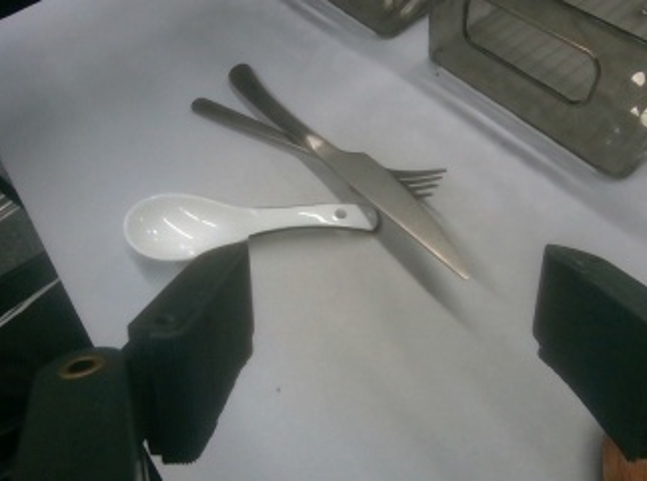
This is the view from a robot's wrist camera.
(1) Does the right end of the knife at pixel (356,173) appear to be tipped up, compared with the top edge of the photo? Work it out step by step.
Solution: Ends: right (476,267); left (229,73)
Result: no
